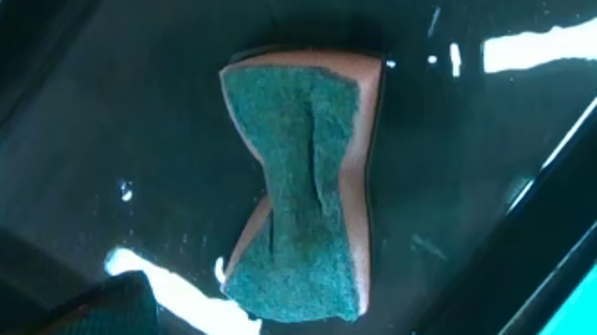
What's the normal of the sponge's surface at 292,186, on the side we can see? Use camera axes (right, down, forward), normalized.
[-0.27, 0.35, -0.90]

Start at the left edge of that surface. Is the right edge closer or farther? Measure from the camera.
Closer.

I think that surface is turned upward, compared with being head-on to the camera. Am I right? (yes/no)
No.

